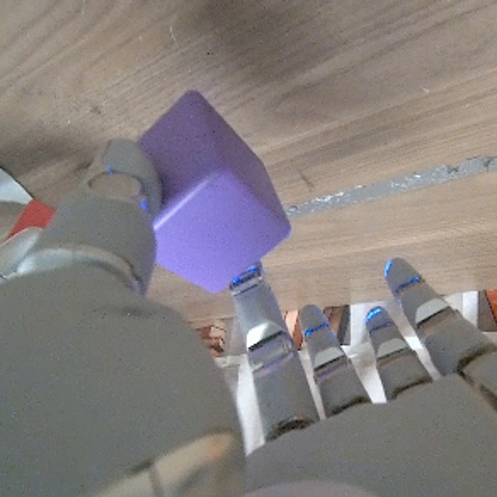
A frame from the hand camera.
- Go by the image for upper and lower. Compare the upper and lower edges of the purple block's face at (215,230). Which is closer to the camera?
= Upper
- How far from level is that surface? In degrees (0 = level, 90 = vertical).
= 29 degrees
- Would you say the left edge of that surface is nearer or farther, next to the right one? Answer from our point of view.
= Nearer
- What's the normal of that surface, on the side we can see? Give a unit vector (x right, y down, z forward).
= x=0.17, y=0.67, z=-0.72
